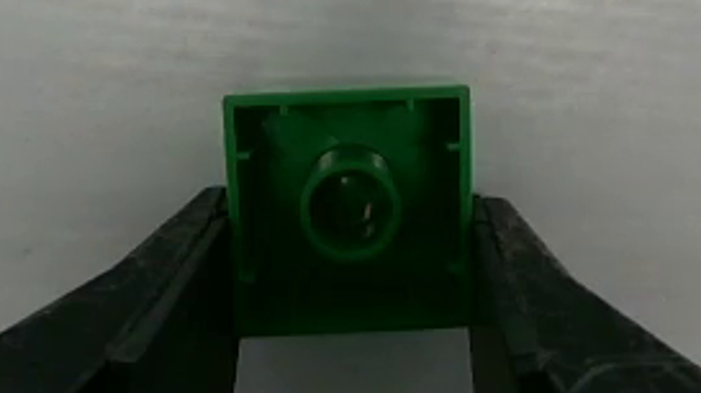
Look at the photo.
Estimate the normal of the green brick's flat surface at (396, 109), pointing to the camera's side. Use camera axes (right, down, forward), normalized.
x=-0.01, y=0.23, z=-0.97

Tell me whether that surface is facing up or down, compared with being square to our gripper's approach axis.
up

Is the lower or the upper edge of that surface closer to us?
upper

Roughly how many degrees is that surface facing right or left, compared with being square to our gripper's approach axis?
right by 3 degrees

